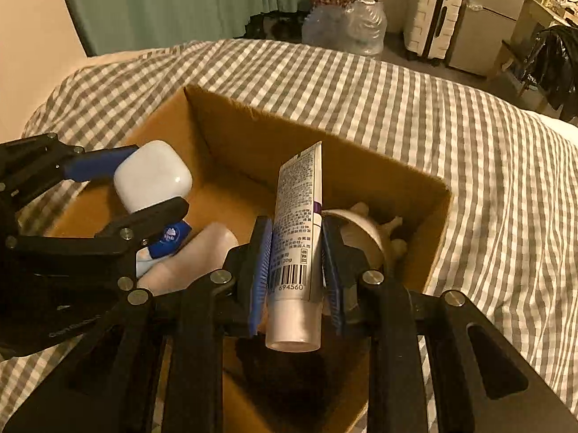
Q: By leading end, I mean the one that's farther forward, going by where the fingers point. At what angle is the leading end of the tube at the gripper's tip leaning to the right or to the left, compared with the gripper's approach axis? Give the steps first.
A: Ends: upper (301, 140); lower (292, 352)
Axis, lower to upper (right, down, forward): [0.06, -0.79, 0.61]
Fingers: [0.02, -0.47, 0.88]
Result: to the right by 3 degrees
